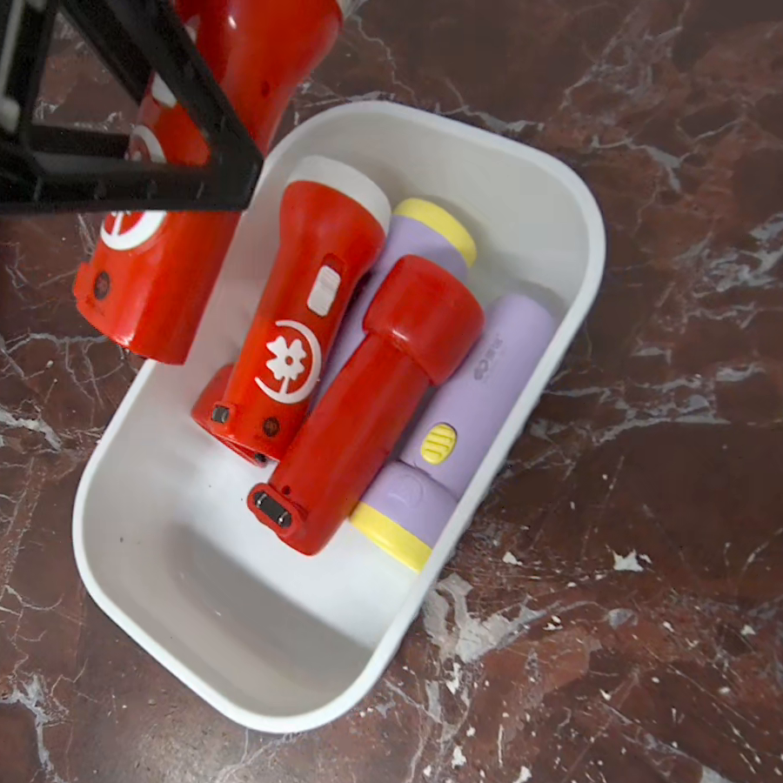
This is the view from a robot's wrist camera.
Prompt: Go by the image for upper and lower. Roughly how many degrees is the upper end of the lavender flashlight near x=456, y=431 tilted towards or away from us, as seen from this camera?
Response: away by 17°

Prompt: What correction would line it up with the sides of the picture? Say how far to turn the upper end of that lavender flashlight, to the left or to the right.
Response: turn it left by 32°

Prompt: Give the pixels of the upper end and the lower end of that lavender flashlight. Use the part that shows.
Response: x=538, y=303 and x=382, y=548

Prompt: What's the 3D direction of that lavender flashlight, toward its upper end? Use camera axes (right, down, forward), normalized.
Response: x=0.56, y=-0.79, z=0.26

